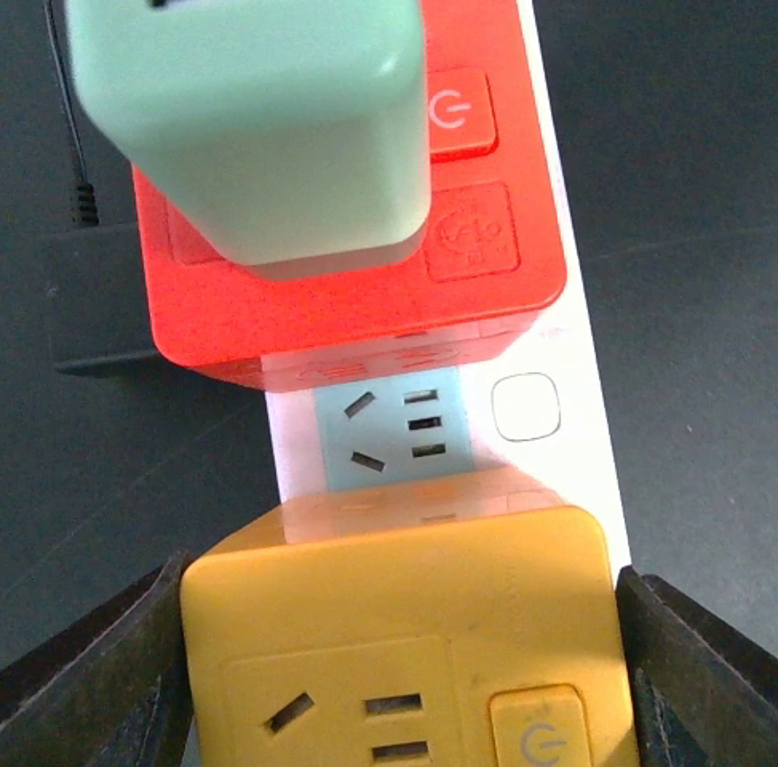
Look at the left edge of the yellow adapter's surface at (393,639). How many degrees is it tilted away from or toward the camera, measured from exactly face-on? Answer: Away from the camera by 2°
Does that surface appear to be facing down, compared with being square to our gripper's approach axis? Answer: No
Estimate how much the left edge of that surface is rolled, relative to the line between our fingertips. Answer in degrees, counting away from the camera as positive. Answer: 0
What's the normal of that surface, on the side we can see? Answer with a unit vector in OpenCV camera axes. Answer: [-0.04, -0.07, -1.00]
